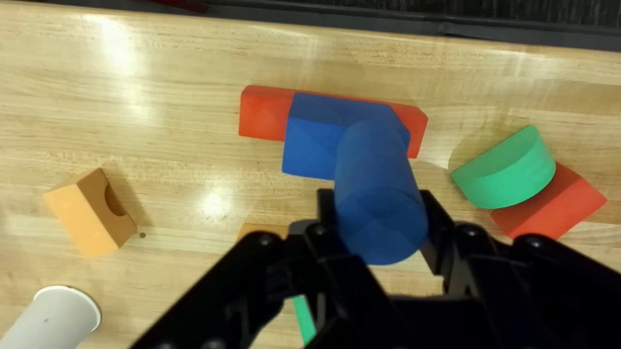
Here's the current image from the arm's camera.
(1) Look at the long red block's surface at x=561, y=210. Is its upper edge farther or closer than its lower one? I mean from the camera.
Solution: Closer
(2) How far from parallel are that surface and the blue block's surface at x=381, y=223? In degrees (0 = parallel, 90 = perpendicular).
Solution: 10 degrees
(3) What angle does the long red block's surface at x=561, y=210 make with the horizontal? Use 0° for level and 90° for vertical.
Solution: 1 degree
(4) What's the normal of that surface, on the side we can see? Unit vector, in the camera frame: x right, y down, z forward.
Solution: (-0.07, 0.38, -0.92)
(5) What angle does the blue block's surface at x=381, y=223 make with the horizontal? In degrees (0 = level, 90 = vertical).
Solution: 11 degrees
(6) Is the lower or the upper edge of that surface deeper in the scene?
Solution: The lower edge
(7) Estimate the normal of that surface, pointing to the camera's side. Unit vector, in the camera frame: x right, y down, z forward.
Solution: (-0.11, 0.22, -0.97)
